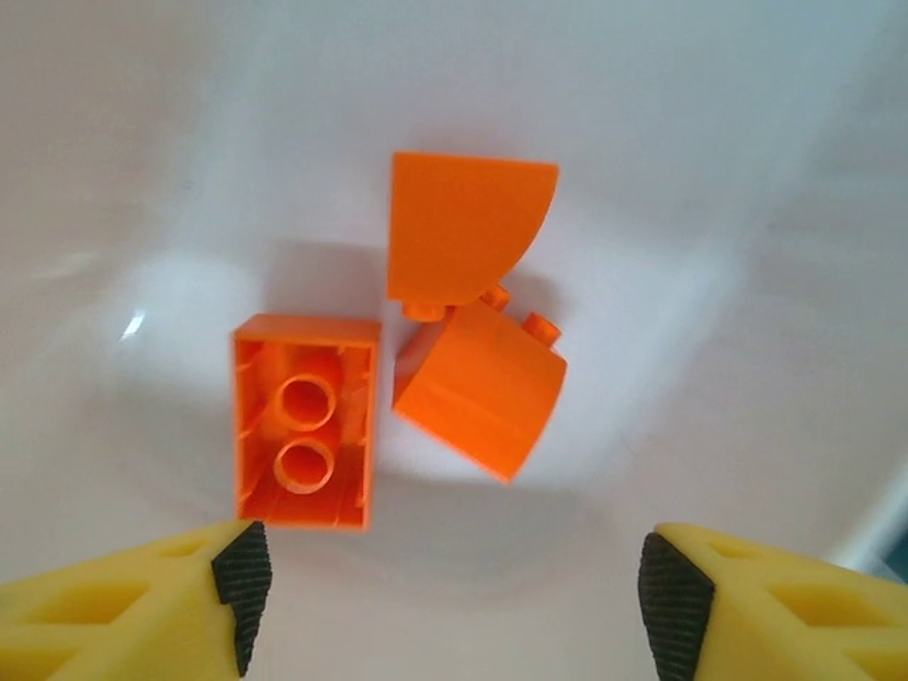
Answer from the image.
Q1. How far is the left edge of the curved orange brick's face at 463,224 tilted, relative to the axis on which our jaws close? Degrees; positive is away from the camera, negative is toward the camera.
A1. -2

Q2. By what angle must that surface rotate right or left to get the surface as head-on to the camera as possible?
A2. turn it 3 deg left

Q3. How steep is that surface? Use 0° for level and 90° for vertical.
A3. 3 deg

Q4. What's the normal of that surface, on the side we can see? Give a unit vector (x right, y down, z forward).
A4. [0.03, 0.31, -0.95]

